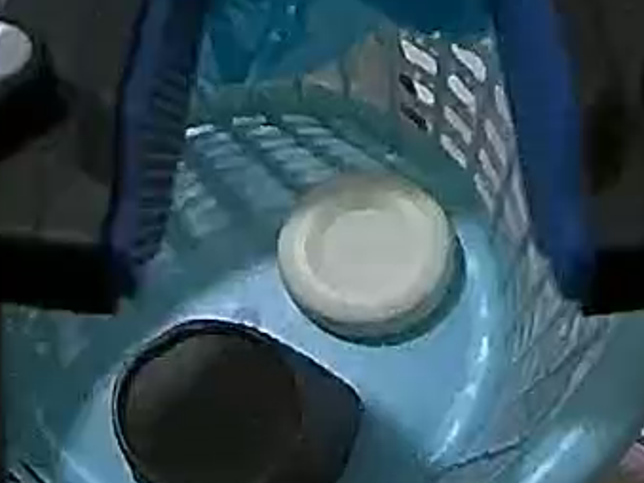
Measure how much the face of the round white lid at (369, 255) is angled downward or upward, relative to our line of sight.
16 deg up
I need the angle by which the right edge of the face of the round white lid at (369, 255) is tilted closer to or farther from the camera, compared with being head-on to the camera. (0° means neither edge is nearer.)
12 deg closer
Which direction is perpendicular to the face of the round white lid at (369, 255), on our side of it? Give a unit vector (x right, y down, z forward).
[-0.24, -0.29, -0.93]
